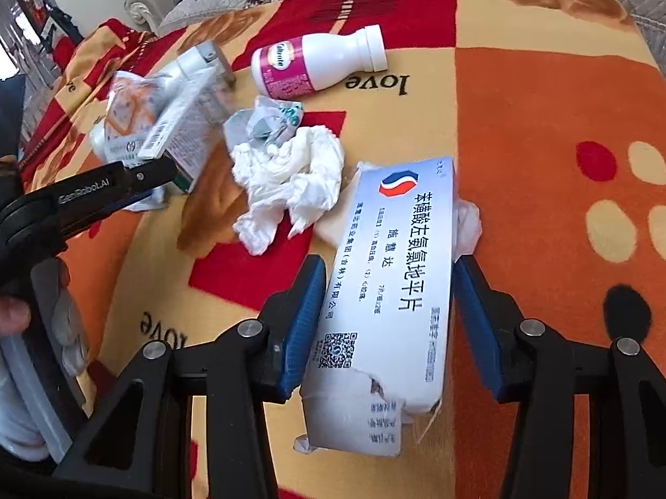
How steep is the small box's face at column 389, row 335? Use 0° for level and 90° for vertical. 6°
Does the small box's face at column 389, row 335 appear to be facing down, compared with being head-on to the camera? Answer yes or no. no
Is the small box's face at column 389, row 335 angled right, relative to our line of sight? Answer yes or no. no
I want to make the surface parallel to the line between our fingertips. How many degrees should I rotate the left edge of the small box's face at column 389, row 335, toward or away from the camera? turn it toward the camera by 15°
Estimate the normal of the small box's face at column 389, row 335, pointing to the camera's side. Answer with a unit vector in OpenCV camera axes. (-0.37, -0.51, -0.78)
